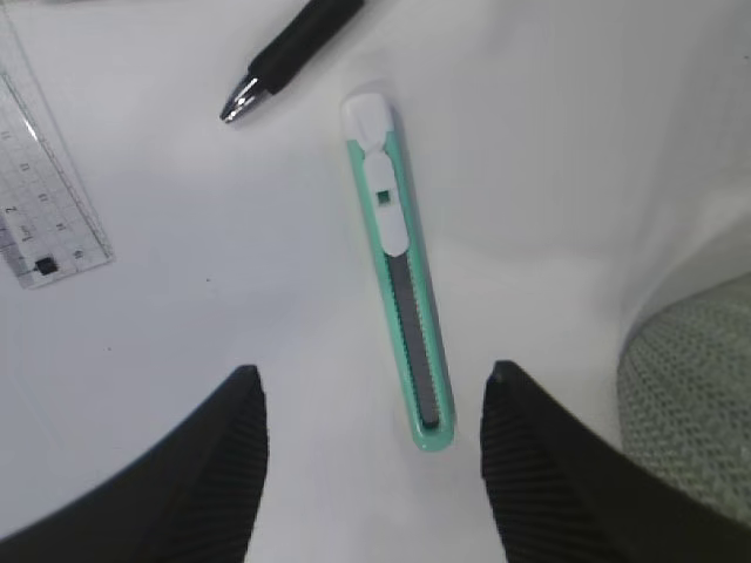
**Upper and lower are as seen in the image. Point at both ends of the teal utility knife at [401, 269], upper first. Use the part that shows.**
[364, 92] and [439, 450]

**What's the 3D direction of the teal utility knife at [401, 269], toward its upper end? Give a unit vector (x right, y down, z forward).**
(-0.21, -0.91, -0.36)

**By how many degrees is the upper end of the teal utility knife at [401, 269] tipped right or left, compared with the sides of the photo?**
Left by 12 deg

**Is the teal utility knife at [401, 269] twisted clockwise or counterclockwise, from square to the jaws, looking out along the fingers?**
Counterclockwise

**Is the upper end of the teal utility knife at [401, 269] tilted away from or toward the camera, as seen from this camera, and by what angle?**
Toward by 22 deg

